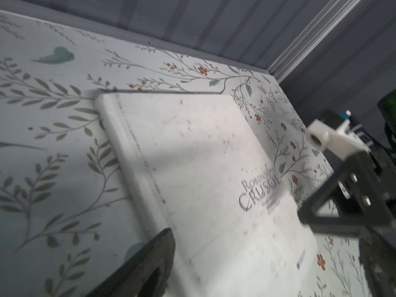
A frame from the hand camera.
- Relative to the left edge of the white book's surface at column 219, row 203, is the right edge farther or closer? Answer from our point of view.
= Farther.
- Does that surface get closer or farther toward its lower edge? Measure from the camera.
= Closer.
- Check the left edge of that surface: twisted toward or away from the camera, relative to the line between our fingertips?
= Toward.
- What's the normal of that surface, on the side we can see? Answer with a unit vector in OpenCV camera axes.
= [0.44, -0.48, -0.75]
